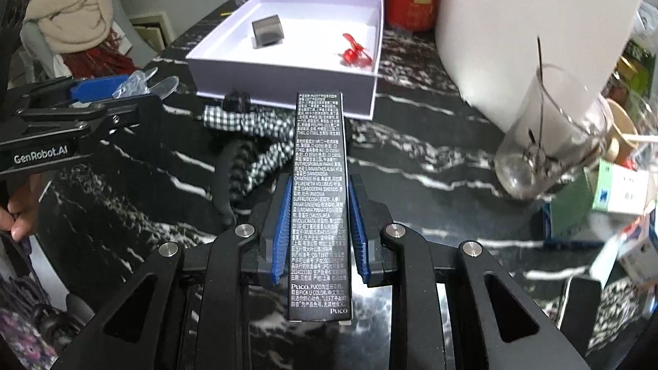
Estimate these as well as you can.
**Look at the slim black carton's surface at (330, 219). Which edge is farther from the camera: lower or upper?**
Upper.

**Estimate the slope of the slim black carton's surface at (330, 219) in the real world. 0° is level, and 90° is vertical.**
5 deg.

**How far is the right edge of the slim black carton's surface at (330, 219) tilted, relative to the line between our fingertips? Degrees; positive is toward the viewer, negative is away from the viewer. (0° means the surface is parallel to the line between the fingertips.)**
1

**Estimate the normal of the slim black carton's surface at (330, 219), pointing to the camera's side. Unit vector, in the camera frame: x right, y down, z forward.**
(0.02, -0.40, -0.91)

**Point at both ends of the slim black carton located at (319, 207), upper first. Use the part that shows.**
(320, 92) and (319, 321)

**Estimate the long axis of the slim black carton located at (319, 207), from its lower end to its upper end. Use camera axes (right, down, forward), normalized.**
(-0.02, -0.91, 0.41)

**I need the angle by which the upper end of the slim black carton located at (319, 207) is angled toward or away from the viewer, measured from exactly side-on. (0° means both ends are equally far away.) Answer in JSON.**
{"direction": "away", "degrees": 24}

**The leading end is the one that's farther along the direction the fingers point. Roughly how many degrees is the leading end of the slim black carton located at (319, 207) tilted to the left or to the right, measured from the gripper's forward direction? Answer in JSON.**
{"direction": "none", "degrees": 0}

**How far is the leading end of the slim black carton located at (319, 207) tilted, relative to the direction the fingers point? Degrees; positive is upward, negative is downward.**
35

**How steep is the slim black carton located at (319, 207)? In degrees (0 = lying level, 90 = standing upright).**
4 deg.

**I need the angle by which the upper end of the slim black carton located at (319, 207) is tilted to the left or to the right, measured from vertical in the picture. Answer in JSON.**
{"direction": "none", "degrees": 0}

